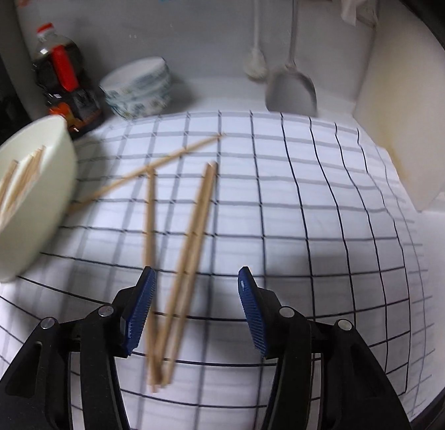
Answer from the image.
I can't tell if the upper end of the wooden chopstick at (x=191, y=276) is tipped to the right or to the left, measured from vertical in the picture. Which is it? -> to the right
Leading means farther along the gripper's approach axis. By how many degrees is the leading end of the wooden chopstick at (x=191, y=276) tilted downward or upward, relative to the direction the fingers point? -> upward by 46 degrees
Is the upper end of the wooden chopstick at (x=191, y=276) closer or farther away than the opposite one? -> farther away
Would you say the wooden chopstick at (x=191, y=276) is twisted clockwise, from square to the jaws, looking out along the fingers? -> yep
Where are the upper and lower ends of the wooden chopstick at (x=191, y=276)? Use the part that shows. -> (x=214, y=163) and (x=167, y=386)
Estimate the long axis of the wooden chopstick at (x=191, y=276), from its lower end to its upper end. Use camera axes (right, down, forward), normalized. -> [0.12, -0.83, 0.55]
